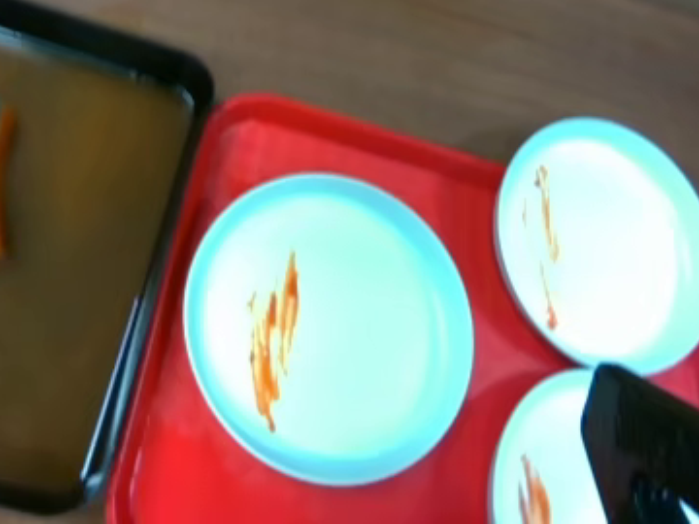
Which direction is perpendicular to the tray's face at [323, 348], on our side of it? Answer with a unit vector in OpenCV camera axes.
[0.38, -0.27, -0.89]

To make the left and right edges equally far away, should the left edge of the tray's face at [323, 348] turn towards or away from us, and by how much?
turn it away from us by 20°

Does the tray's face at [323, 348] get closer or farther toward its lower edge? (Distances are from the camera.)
closer

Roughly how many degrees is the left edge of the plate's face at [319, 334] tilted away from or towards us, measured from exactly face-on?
towards by 20°

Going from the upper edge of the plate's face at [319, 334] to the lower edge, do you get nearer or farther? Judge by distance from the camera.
nearer

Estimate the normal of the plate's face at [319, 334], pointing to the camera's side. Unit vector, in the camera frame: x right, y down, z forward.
[0.38, -0.26, -0.89]

